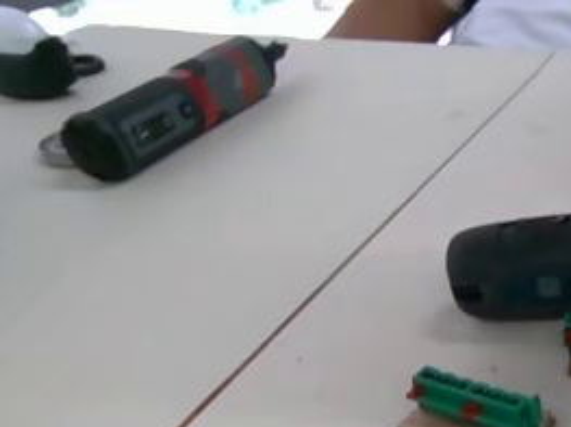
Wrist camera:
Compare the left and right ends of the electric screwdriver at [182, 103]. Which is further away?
right
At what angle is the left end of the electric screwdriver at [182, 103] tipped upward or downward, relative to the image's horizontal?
30 degrees down
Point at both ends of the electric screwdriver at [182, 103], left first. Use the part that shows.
[74, 164] and [283, 44]
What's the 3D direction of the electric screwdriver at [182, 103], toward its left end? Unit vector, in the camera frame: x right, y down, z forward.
[-0.50, 0.45, -0.74]
